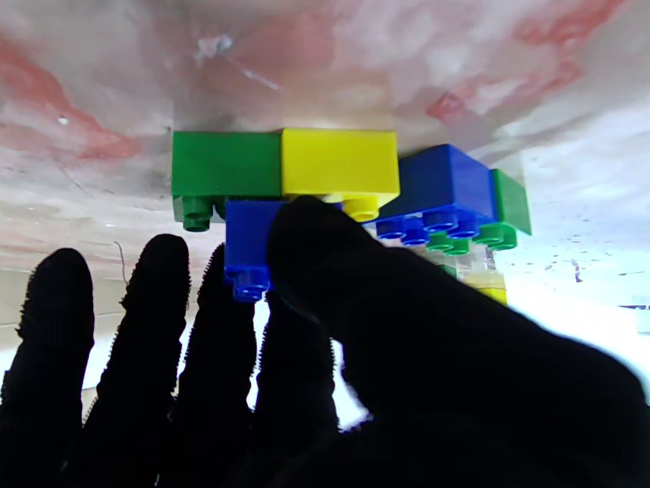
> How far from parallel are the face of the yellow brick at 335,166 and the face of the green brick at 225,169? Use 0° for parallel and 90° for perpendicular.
2 deg
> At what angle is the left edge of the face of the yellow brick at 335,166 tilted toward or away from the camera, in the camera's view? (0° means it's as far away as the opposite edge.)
20 deg toward the camera
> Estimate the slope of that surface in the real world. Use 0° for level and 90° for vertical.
80 deg
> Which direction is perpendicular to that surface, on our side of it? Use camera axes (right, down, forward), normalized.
[0.31, -0.05, -0.95]
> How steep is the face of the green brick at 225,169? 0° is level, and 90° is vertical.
82 deg
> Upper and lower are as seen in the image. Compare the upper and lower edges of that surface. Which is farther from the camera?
the upper edge
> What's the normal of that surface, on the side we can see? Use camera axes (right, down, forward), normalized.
[0.30, -0.09, -0.95]
